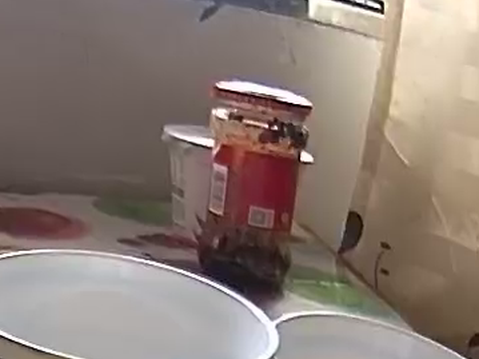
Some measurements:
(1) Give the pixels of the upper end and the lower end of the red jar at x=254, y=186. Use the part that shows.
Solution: x=267, y=85 and x=237, y=289
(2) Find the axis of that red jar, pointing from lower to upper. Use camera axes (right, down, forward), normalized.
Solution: [0.18, -0.97, -0.17]
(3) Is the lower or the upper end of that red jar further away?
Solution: Lower
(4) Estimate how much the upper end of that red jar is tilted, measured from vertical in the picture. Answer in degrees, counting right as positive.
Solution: 8
